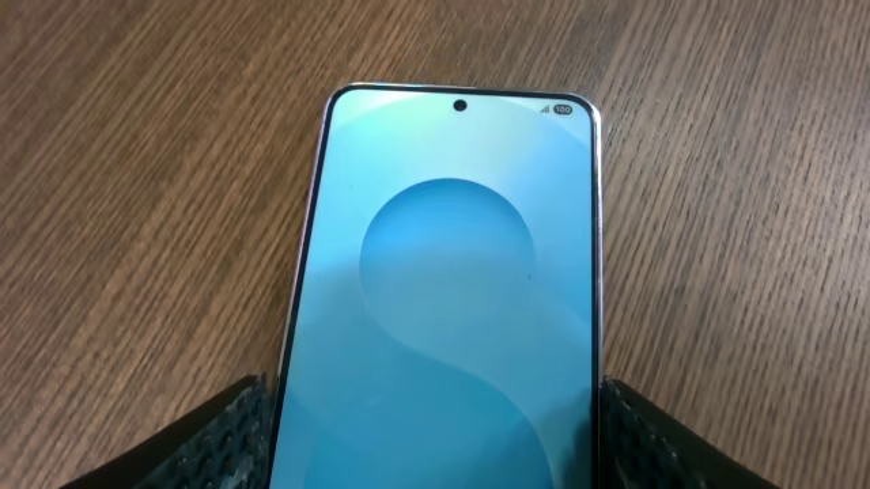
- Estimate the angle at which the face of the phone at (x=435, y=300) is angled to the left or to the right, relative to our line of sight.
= 3° left
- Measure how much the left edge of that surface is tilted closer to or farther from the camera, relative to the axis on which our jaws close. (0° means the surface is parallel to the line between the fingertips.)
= 3° farther
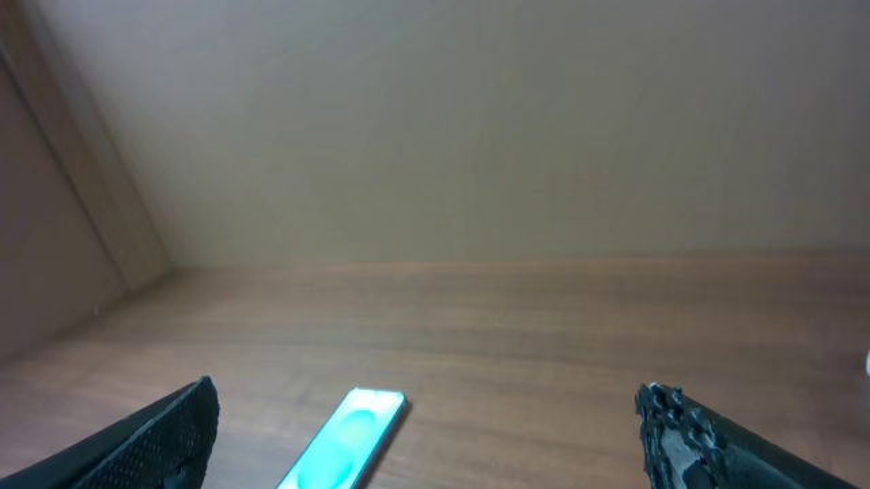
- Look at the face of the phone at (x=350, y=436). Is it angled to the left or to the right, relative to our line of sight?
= left
